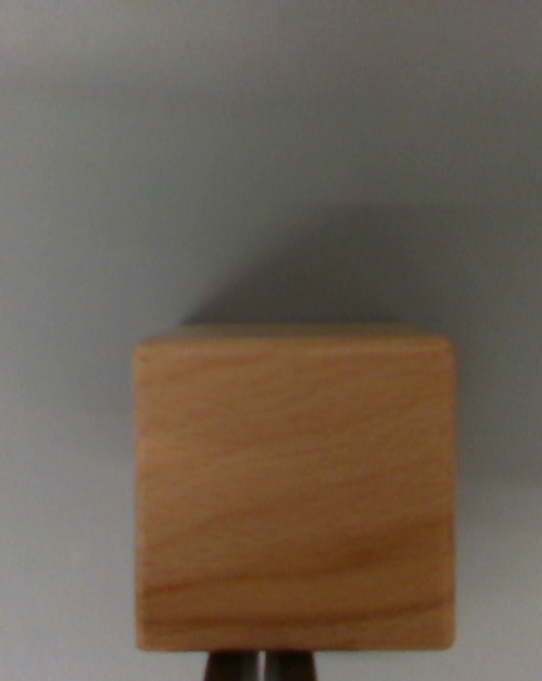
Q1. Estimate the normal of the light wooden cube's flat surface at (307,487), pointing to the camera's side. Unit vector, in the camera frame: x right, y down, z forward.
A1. x=-0.01, y=0.05, z=-1.00

